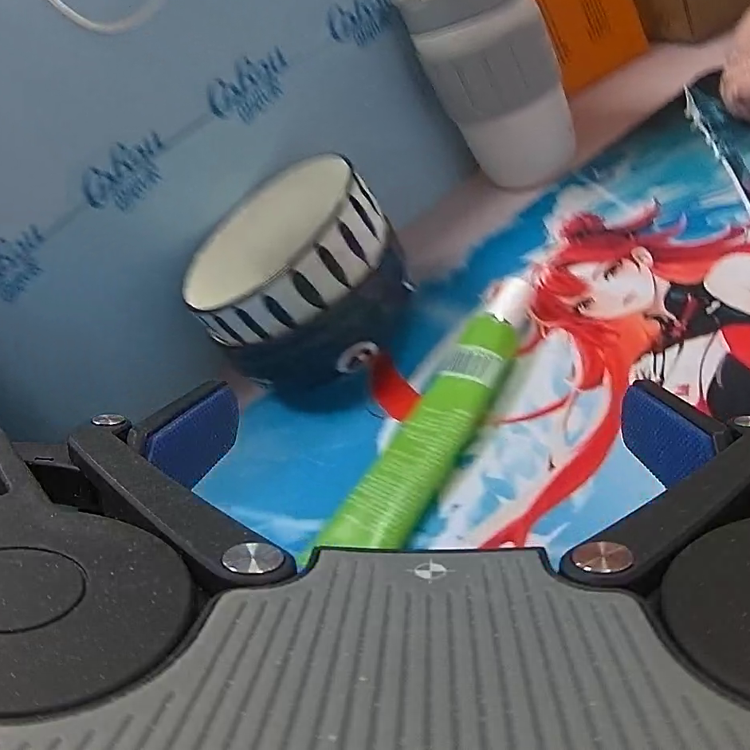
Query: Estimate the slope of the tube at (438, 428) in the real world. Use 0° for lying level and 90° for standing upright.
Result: 5 degrees.
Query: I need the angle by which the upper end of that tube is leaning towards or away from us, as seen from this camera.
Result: 19 degrees away.
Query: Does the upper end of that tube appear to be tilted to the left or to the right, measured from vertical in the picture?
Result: Right.
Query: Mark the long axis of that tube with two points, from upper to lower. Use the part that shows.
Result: (525, 281) and (346, 571)
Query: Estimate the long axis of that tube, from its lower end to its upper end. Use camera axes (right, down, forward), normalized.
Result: (0.54, -0.78, 0.31)
